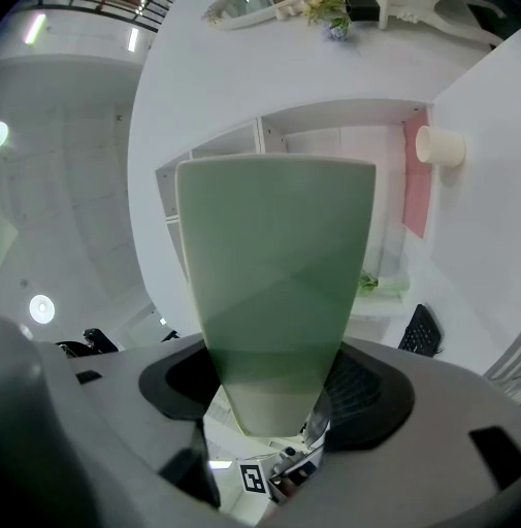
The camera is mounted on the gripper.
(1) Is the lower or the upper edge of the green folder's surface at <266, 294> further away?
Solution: the lower edge
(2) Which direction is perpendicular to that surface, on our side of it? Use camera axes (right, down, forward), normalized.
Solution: [-0.12, 0.33, -0.94]
